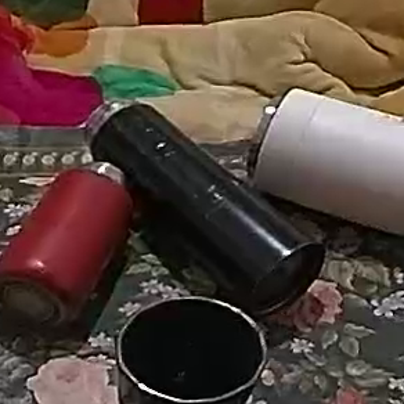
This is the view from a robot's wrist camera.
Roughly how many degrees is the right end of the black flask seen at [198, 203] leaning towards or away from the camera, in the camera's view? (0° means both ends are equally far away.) 34 deg towards.
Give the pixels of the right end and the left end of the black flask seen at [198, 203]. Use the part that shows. [297, 298] and [102, 105]
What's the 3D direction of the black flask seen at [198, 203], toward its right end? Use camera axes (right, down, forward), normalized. (0.59, 0.61, -0.54)
